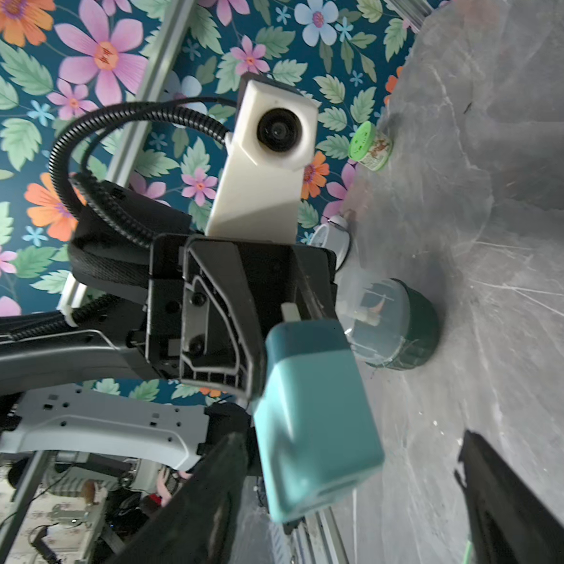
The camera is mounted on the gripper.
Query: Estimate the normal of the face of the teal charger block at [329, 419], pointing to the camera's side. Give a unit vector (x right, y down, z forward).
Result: x=0.05, y=-0.54, z=-0.84
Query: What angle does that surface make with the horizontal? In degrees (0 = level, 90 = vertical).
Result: 67°
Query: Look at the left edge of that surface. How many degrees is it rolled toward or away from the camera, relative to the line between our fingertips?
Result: toward the camera by 11°
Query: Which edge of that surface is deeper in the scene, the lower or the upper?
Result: the upper edge
